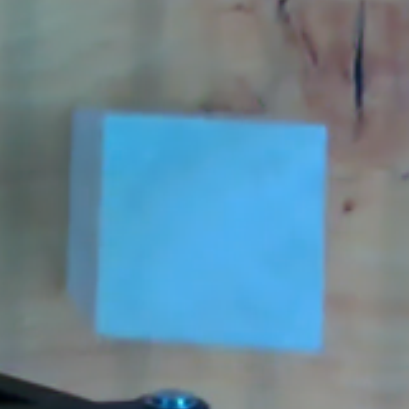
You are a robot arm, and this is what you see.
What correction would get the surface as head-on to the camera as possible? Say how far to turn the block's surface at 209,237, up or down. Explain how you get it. Normal (right, down, forward): (0.24, 0.08, -0.97)
Result: turn it up by 6 degrees
